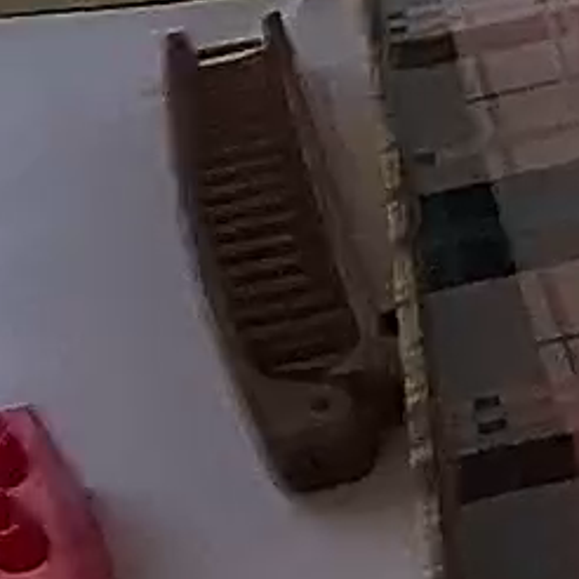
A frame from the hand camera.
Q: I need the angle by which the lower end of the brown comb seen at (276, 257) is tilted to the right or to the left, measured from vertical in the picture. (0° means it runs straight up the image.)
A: 16° right.
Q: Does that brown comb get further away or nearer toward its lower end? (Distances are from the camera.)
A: Nearer.
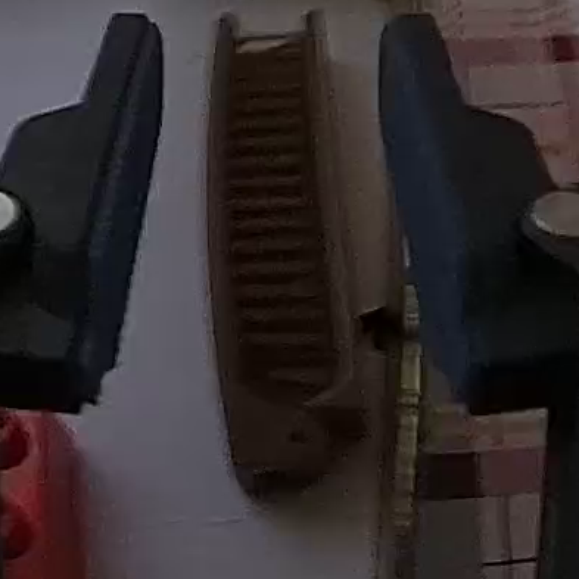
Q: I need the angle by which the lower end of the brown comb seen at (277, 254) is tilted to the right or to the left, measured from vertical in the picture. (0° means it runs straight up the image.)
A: 5° right.
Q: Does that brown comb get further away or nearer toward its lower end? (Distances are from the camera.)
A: Nearer.
